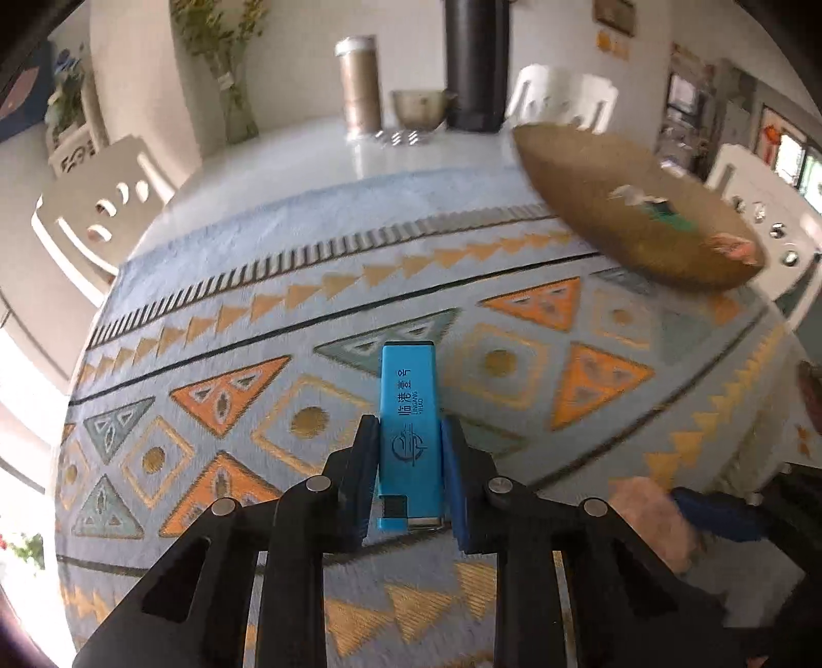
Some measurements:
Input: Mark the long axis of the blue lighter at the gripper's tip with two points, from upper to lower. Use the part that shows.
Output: <405, 341> and <411, 530>
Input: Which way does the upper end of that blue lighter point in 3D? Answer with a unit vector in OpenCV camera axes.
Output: x=-0.04, y=-0.79, z=0.61
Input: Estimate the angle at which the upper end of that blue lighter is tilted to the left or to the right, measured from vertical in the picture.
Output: Left by 2 degrees.
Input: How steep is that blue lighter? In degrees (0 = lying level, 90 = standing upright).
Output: 3 degrees.
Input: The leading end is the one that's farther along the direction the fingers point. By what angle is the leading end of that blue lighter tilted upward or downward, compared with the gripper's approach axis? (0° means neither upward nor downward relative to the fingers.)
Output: Up by 39 degrees.
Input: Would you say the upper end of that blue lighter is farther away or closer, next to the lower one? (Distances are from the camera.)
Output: Farther away.
